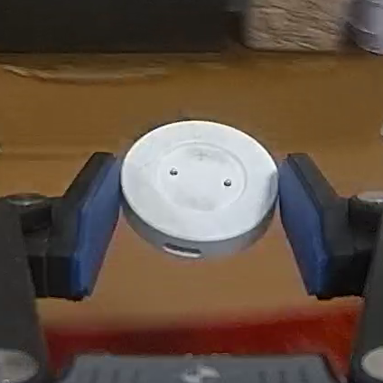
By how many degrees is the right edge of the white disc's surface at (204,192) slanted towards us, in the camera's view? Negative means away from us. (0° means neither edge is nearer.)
-6
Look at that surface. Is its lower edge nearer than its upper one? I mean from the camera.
yep
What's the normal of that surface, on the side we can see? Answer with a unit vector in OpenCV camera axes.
[0.07, -0.49, -0.87]
